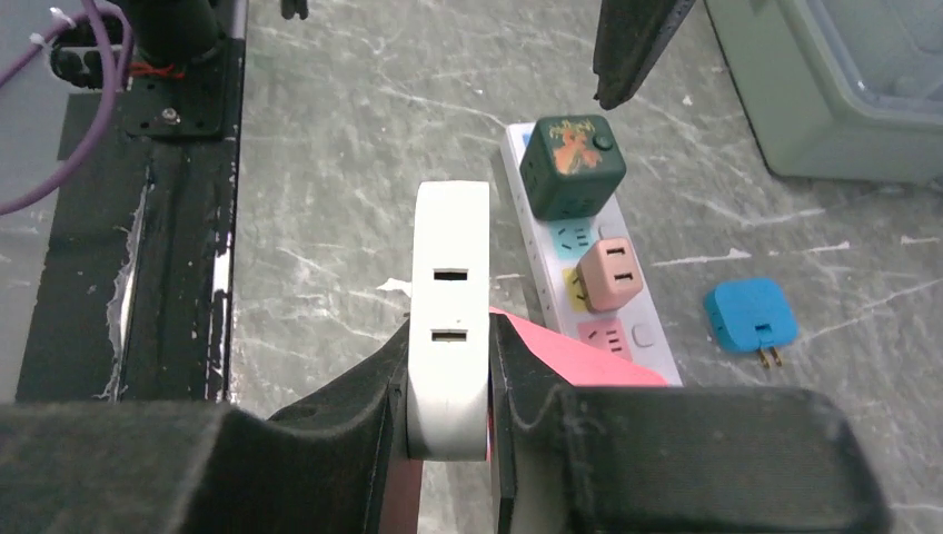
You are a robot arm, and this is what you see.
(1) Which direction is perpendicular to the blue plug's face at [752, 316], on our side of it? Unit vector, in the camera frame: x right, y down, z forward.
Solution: [0.14, -0.40, -0.91]
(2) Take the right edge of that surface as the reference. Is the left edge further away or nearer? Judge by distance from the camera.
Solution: Nearer
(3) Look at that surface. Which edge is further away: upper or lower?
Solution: Upper
